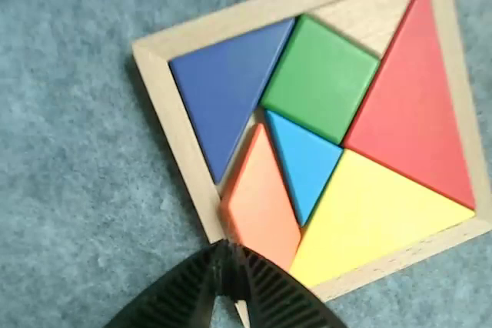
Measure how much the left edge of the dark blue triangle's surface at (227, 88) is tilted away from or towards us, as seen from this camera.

4° towards

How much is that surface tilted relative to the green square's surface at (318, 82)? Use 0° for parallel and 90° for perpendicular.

0°

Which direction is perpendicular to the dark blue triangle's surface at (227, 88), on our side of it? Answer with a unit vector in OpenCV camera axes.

[0.13, 0.09, -0.99]

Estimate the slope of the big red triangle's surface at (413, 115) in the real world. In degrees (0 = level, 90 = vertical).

1°

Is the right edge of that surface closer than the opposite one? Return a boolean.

False

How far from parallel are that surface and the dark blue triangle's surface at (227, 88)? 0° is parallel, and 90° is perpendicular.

1°

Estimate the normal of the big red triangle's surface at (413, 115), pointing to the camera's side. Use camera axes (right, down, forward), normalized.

[0.15, 0.10, -0.98]

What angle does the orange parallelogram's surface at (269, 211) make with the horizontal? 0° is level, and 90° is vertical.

5°

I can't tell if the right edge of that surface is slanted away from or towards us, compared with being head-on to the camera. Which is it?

Away

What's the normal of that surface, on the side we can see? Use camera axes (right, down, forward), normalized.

[0.22, 0.06, -0.97]

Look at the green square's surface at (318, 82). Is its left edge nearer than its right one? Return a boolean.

True

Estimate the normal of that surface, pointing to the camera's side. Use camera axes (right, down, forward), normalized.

[0.13, 0.09, -0.99]

